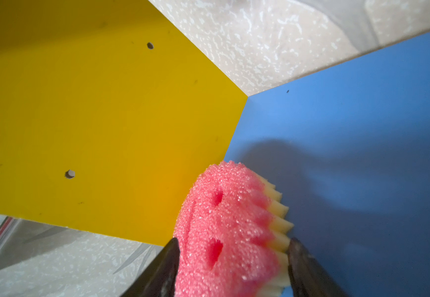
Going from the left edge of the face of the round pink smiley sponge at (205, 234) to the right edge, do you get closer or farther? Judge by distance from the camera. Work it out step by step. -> Normal (right, down, forward): x=-0.72, y=-0.51, z=-0.47
Result: Closer.
